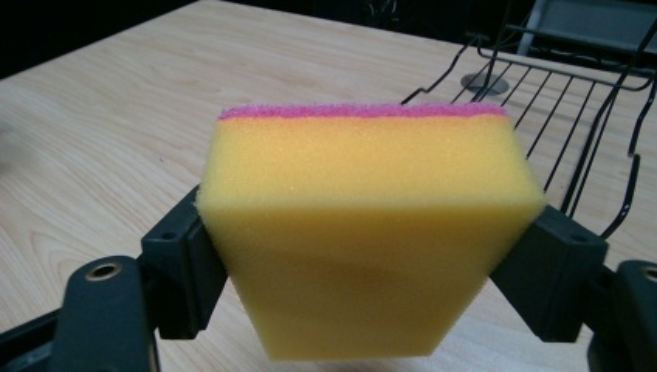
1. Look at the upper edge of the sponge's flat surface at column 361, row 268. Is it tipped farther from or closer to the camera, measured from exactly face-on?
Closer to the camera.
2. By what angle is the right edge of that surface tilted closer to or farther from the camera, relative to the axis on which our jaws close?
Farther from the camera by 2°.
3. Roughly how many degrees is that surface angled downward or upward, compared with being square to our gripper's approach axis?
Downward by 30°.
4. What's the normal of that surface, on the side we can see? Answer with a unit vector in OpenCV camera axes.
(0.03, 0.74, -0.67)
